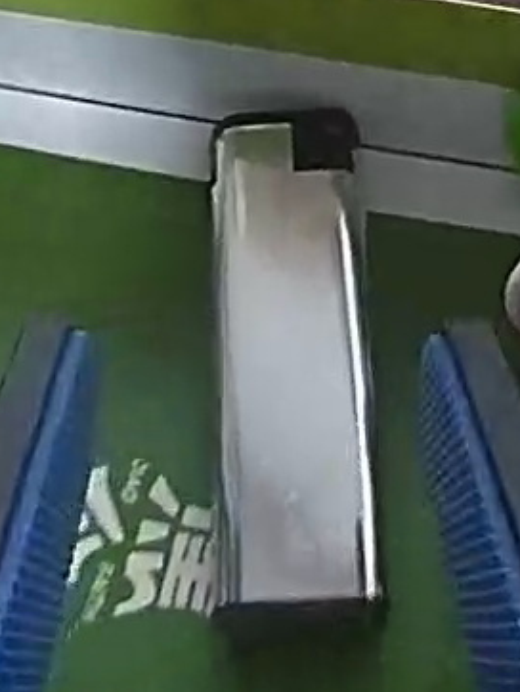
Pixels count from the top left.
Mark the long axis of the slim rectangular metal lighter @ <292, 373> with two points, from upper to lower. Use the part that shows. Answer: <287, 108> and <296, 636>
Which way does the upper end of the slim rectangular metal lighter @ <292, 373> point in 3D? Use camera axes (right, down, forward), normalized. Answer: [0.00, -0.89, 0.45]
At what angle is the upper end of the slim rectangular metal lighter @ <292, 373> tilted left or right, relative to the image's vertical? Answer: 1° left
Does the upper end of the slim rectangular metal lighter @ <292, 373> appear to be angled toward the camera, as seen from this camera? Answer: no
